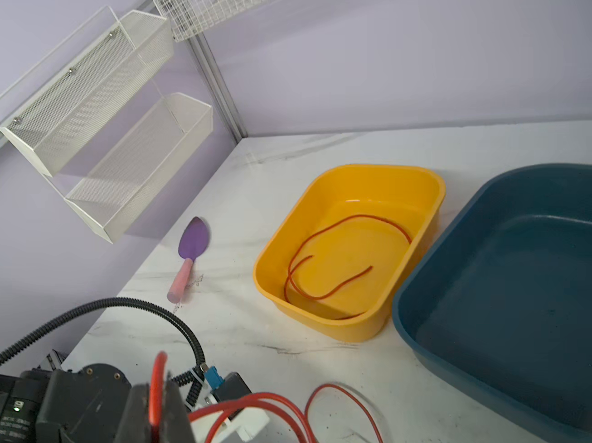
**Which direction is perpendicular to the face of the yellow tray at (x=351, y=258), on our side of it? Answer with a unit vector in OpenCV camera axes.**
x=-0.29, y=-0.67, z=-0.69

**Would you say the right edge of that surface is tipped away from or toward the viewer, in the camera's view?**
Toward the viewer

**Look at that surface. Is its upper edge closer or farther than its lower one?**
Farther

